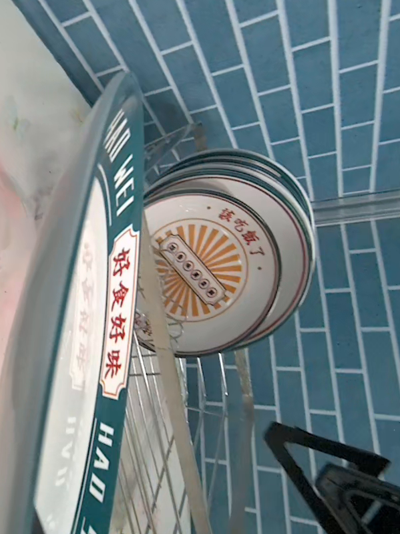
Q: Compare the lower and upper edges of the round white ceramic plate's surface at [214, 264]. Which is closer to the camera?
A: the upper edge
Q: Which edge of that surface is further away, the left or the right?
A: the right edge
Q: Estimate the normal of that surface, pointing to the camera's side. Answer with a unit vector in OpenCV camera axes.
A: (0.22, 0.34, -0.91)
